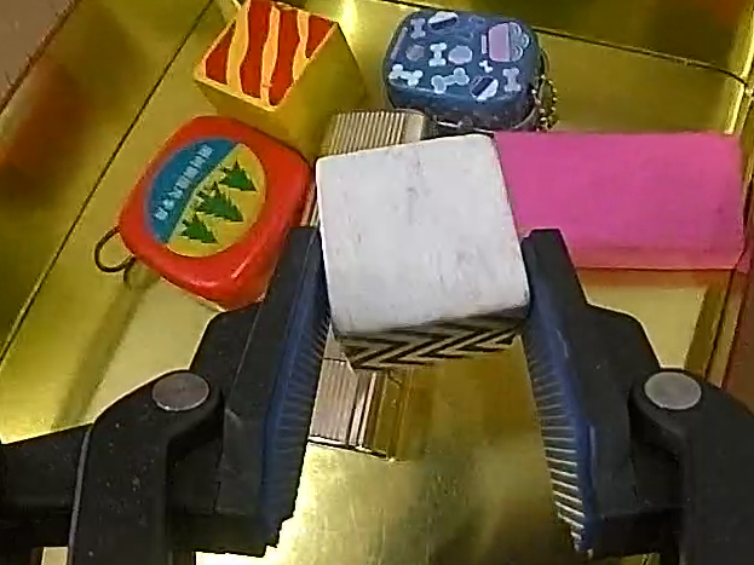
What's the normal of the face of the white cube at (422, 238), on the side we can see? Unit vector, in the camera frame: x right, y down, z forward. (-0.10, -0.29, -0.95)
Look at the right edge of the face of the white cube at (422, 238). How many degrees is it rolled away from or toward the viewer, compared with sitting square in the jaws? 3 degrees toward.
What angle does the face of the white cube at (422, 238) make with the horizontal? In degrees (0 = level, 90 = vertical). 11 degrees.
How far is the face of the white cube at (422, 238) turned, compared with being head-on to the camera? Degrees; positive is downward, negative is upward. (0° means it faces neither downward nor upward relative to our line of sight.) -20
